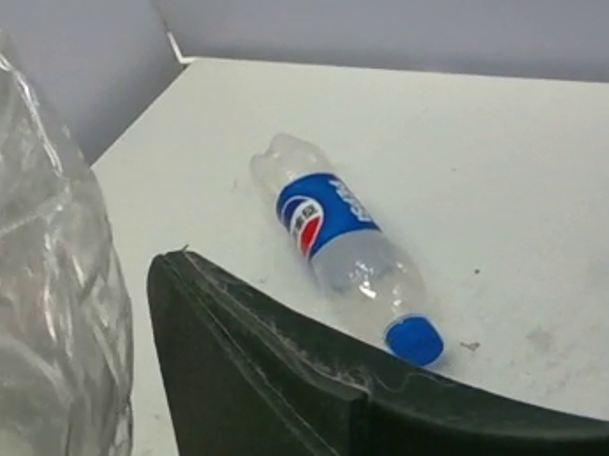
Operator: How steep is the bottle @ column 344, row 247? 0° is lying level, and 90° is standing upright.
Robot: 10 degrees
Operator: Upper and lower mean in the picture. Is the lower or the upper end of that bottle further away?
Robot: the upper end
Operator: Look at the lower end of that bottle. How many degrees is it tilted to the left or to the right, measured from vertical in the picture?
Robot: 36 degrees to the right
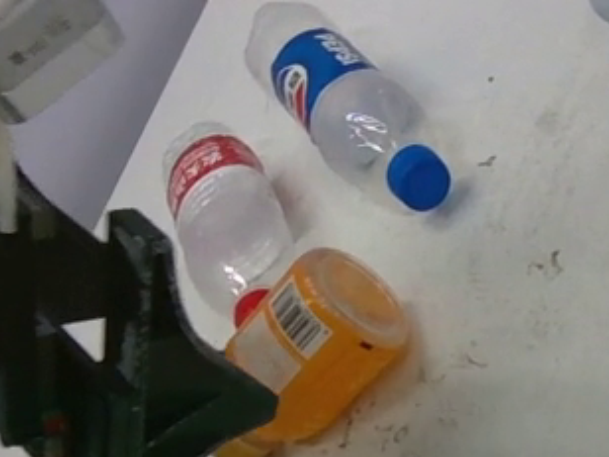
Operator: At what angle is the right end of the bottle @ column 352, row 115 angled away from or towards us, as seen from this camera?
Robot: 55 degrees towards us
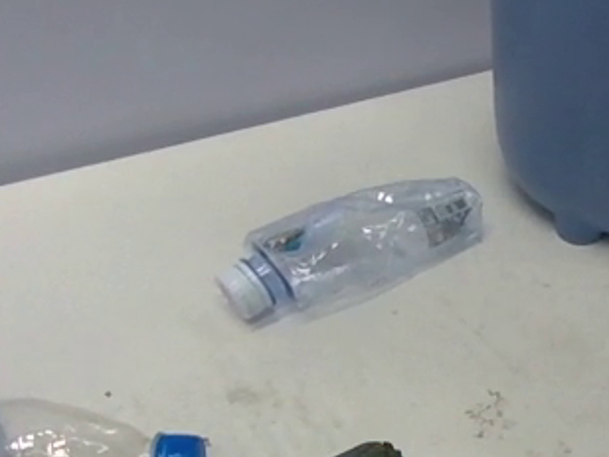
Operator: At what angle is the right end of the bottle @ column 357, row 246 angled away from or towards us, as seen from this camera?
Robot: 20 degrees away from us
